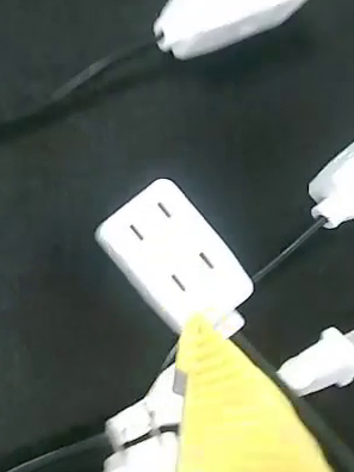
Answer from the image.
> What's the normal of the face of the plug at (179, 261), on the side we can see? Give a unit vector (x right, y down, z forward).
(0.27, -0.10, -0.96)
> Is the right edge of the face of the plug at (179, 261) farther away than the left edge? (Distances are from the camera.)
yes
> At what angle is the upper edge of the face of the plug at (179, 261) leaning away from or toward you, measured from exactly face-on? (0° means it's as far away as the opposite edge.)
away from me by 3°
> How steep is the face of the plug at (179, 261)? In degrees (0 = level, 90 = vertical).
5°
